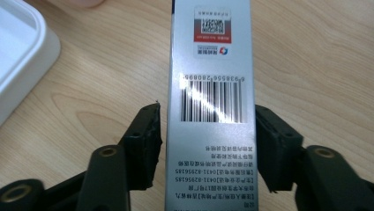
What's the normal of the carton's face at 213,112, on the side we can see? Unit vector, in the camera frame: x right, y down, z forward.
x=0.00, y=-0.21, z=-0.98
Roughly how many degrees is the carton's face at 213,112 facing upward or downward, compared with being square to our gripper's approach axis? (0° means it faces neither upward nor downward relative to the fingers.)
upward by 30 deg
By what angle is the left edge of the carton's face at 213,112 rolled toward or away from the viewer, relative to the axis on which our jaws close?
0 deg
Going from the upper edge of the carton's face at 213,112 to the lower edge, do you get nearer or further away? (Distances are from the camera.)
nearer
